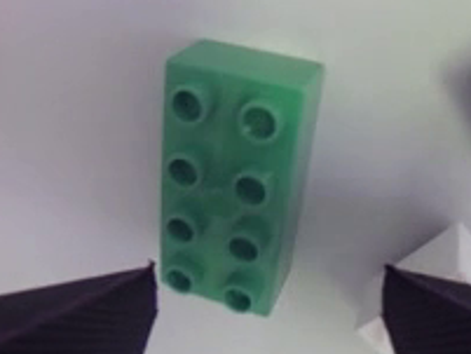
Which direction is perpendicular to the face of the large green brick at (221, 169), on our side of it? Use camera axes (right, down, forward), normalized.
(-0.38, 0.42, -0.82)
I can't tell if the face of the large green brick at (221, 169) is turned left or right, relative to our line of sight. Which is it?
Left
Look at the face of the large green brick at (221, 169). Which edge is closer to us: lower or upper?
Upper
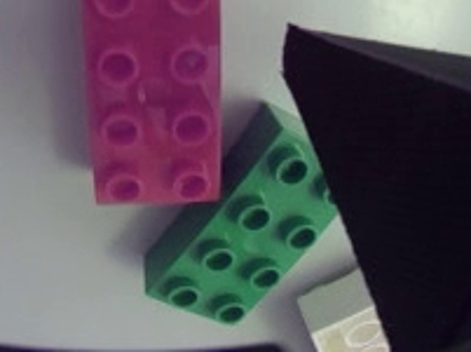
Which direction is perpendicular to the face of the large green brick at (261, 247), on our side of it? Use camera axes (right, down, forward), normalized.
(0.16, 0.48, -0.86)
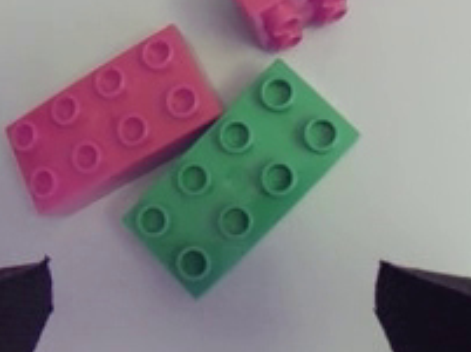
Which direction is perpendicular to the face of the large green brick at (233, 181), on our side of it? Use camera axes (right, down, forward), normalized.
(-0.15, -0.06, -0.99)
